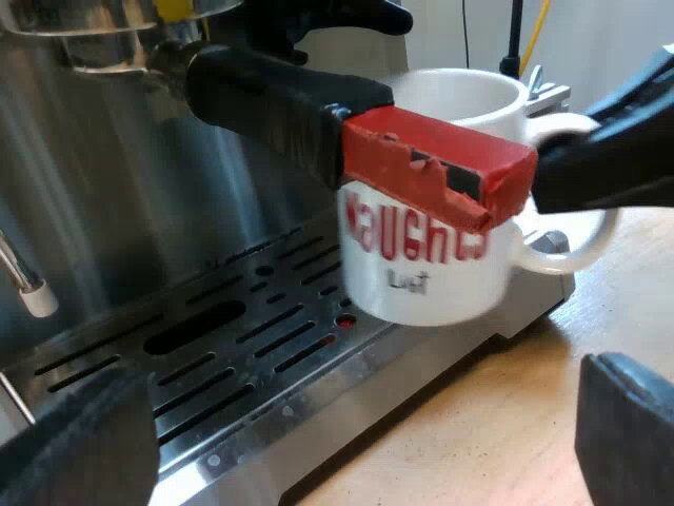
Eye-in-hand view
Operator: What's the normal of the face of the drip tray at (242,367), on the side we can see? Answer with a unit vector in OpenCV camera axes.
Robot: (-0.05, -0.85, -0.52)
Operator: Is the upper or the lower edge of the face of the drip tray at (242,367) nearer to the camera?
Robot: Lower
